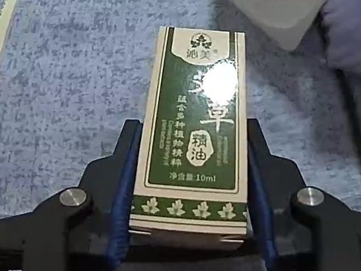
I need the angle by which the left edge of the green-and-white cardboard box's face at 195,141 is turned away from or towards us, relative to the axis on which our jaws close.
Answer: 1 degree away from us
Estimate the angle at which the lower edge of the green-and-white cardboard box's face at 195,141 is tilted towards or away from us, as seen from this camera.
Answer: 24 degrees towards us
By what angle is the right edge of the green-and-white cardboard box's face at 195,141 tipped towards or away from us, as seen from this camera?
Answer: 0 degrees
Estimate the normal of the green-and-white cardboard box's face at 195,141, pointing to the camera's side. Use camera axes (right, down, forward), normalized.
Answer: (-0.03, -0.42, -0.91)
